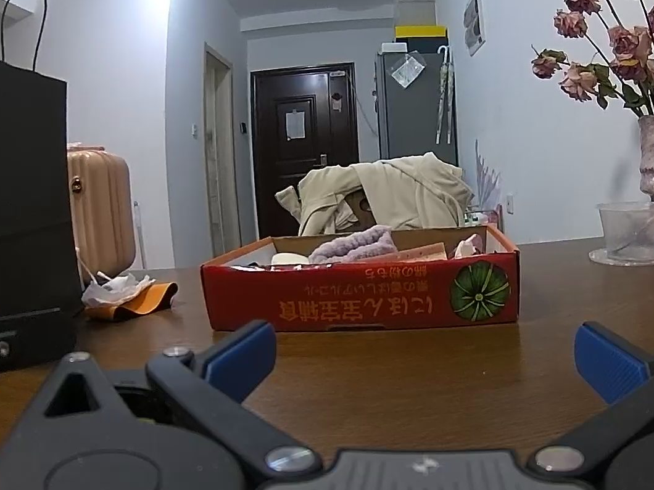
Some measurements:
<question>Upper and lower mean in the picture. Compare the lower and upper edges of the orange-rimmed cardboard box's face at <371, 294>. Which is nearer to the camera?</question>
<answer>the upper edge</answer>
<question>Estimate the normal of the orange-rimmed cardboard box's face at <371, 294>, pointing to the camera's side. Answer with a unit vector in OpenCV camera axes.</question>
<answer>[-0.22, 0.20, -0.95]</answer>
